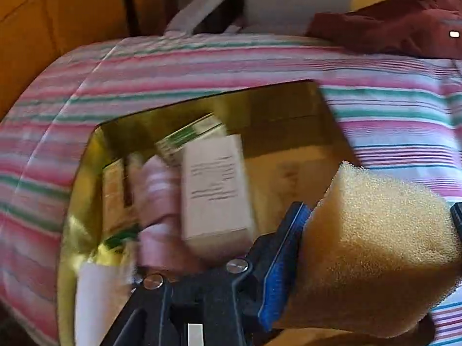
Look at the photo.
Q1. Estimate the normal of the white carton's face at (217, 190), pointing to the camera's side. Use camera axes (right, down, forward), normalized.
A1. [-0.16, -0.63, -0.76]

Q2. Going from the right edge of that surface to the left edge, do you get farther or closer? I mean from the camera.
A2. Farther

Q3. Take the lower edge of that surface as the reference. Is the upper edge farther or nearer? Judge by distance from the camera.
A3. Farther

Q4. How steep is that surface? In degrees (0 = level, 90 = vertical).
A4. 3 degrees

